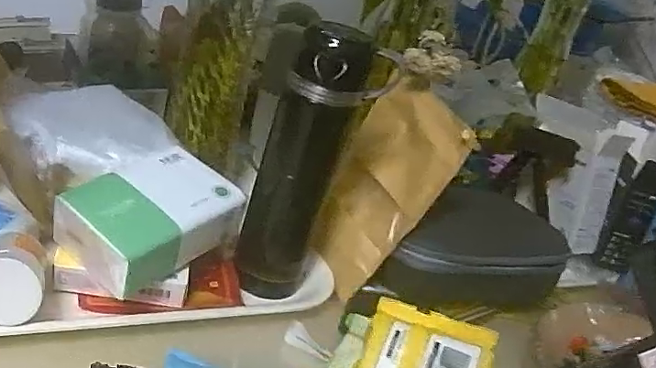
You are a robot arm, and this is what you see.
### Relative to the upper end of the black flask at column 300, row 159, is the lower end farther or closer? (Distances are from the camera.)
farther

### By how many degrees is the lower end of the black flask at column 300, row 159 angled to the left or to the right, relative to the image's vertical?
19 degrees left

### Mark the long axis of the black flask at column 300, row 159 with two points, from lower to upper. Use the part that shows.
column 255, row 295 and column 346, row 25

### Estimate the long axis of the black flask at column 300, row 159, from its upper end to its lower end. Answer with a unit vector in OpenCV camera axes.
(-0.31, 0.85, 0.43)

